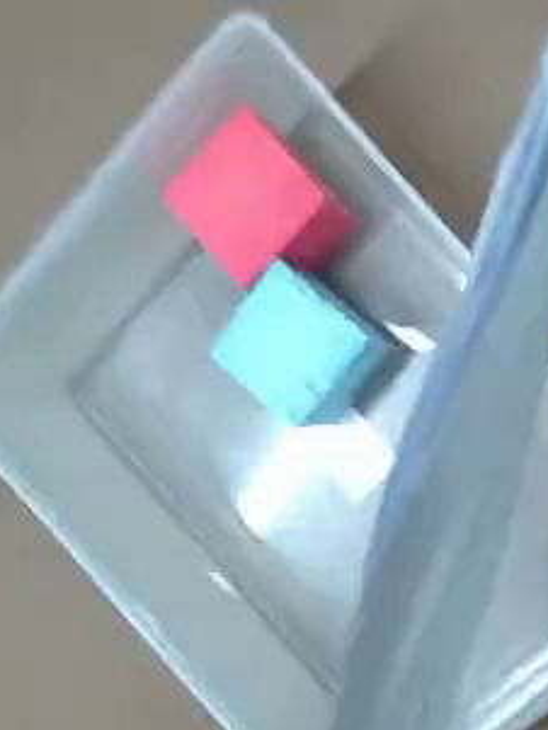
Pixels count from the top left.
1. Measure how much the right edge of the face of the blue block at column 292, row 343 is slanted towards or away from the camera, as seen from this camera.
16 degrees towards the camera
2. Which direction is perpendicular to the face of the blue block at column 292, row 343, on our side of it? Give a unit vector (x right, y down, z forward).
x=-0.30, y=-0.05, z=-0.95
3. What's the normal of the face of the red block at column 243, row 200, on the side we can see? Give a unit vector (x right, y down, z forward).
x=-0.35, y=-0.03, z=-0.94
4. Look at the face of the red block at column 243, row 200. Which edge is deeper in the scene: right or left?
the left edge
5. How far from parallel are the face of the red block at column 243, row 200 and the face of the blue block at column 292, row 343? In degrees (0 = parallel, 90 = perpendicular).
3 degrees
